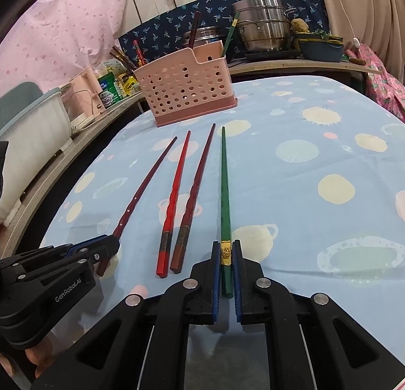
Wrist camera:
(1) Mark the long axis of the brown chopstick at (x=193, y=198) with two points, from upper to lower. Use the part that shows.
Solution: (x=214, y=123) and (x=175, y=273)
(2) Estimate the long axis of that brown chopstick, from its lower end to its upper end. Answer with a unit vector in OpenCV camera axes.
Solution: [0.16, -0.71, 0.69]
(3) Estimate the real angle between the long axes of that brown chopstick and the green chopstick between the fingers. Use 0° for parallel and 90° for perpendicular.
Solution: 6°
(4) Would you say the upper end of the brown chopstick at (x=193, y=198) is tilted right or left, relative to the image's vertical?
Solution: Right
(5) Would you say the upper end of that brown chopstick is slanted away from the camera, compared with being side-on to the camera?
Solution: Yes
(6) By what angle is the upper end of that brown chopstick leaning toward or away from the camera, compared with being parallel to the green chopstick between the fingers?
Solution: 4° toward the camera
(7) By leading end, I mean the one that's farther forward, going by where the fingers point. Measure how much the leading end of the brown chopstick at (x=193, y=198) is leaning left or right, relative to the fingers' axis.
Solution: 5° right
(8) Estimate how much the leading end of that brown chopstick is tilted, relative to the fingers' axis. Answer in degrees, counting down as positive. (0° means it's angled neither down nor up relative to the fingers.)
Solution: -33
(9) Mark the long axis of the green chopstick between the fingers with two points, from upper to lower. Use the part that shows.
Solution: (x=223, y=126) and (x=227, y=298)
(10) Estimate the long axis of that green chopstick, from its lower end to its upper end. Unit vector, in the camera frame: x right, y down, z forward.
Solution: [0.07, -0.67, 0.74]
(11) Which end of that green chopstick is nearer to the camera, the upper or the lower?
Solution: The lower end
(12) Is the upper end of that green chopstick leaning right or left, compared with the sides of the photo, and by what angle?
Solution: 1° left
